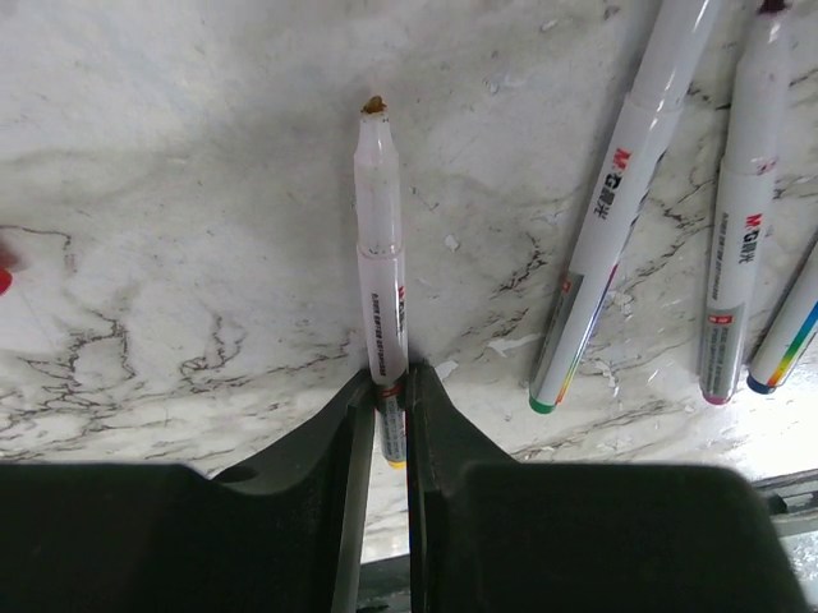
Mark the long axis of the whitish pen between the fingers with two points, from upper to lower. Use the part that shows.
column 371, row 96 and column 395, row 468

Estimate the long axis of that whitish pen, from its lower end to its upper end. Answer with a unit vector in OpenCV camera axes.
[-0.01, -0.72, -0.69]

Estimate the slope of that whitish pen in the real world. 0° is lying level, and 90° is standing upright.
4 degrees

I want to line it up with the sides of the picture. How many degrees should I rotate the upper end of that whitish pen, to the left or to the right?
Turn it right by 4 degrees

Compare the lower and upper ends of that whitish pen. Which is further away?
Lower

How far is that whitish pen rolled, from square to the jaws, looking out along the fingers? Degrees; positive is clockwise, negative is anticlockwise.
-1

